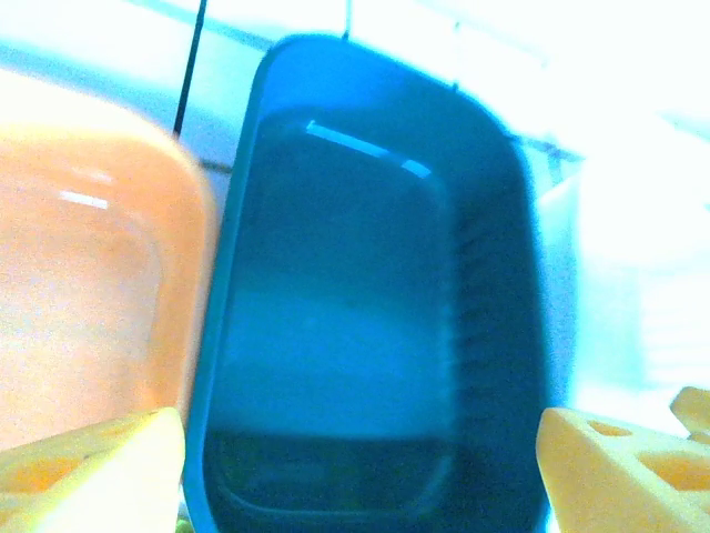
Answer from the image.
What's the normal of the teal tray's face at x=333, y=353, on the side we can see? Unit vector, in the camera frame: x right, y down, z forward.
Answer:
[0.43, -0.31, -0.85]
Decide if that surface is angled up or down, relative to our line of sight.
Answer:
Up
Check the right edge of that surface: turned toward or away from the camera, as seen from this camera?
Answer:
Away from the camera
